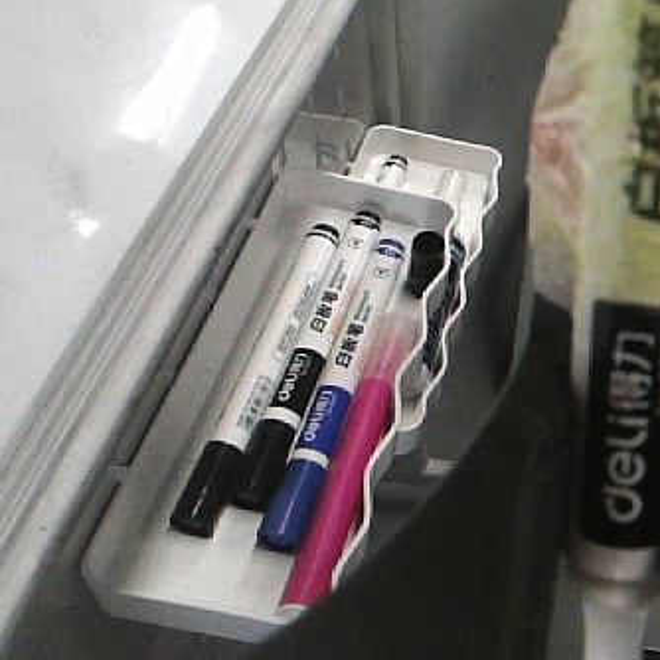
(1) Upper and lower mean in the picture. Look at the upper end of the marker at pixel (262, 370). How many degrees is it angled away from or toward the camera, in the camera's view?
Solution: Away by 25°
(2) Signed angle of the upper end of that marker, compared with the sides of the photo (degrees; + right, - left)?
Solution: 25
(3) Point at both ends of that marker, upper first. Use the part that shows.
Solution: (329, 224) and (187, 533)
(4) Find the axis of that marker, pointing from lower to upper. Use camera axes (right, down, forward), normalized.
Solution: (0.32, -0.83, 0.47)
